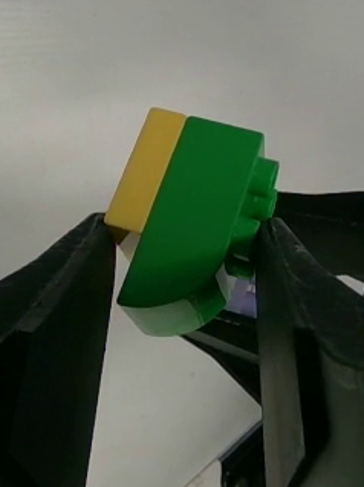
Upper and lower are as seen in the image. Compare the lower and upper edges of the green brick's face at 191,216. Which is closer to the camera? the lower edge
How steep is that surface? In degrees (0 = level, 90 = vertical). 64 deg
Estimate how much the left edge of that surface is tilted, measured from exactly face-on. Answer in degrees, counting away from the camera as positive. 6
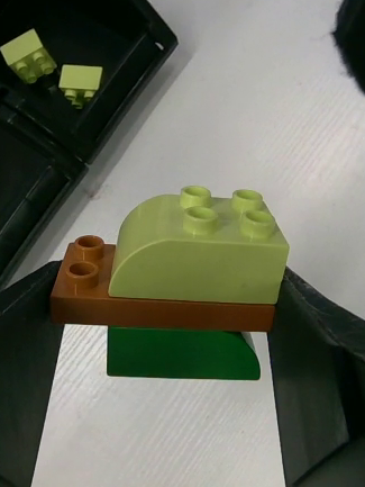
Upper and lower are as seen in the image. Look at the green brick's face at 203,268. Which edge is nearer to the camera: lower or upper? the upper edge
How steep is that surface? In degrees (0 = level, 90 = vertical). 37 deg
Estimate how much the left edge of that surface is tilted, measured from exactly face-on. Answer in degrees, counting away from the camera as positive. -6
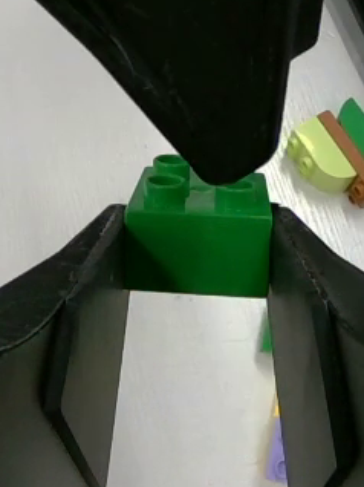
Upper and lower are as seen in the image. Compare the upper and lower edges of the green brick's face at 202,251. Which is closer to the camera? the upper edge
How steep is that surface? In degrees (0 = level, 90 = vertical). 40 deg
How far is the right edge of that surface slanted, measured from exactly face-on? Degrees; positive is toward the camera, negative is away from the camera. 3
